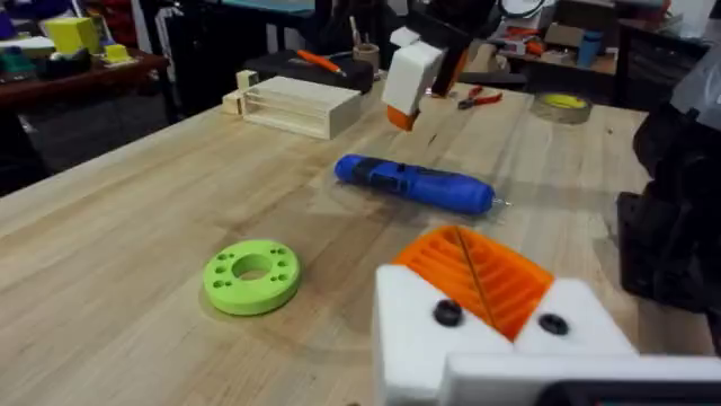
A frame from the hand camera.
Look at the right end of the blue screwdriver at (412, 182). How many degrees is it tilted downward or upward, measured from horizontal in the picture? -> Down by 13 degrees
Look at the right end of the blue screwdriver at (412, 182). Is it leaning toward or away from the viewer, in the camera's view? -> Toward
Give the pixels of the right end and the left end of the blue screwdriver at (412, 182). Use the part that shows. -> (493, 200) and (335, 165)
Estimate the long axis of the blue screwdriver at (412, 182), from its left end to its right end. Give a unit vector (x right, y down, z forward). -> x=0.88, y=0.23, z=-0.41
